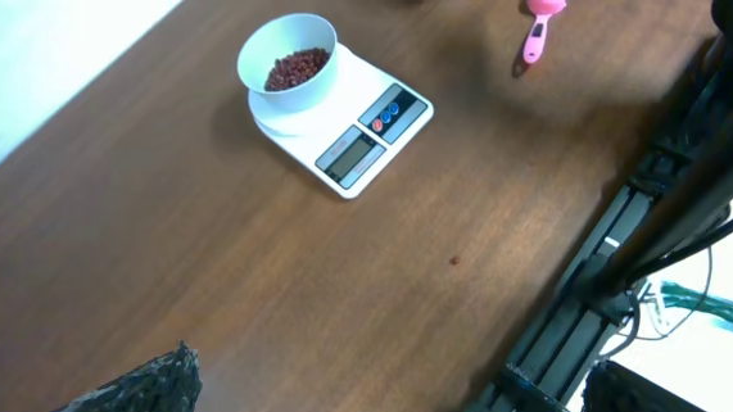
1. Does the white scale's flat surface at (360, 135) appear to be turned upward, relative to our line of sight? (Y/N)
Y
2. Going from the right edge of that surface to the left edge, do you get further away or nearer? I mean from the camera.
further away
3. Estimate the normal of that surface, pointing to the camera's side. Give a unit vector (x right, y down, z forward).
[-0.17, -0.39, -0.91]
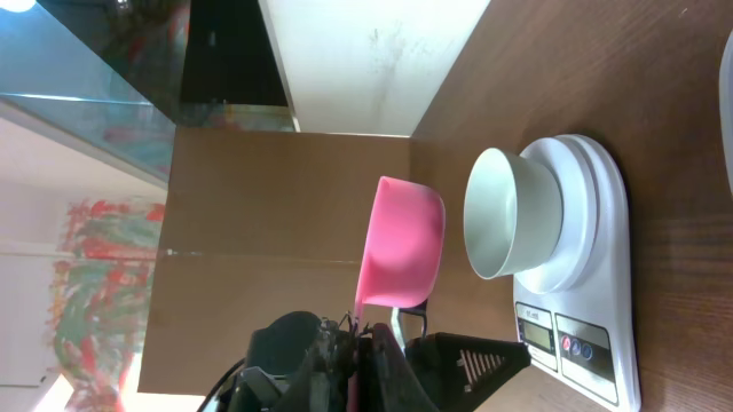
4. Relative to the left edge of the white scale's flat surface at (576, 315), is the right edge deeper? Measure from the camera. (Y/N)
N
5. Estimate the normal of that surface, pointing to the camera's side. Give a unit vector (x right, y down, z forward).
[-0.99, 0.08, -0.10]
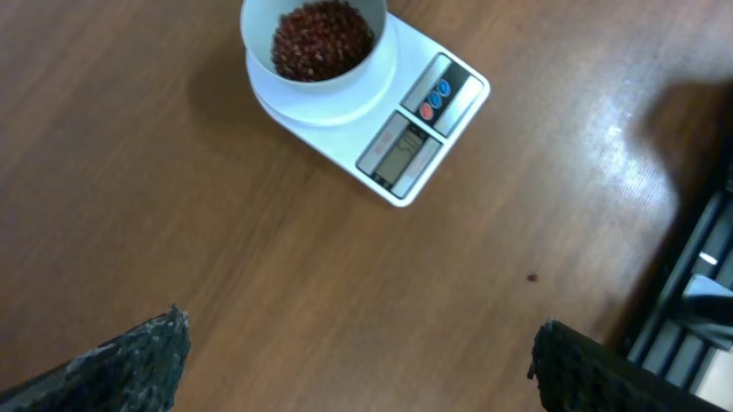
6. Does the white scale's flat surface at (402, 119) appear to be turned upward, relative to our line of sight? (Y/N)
Y
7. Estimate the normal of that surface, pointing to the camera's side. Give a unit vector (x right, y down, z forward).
[0.06, -0.09, -0.99]
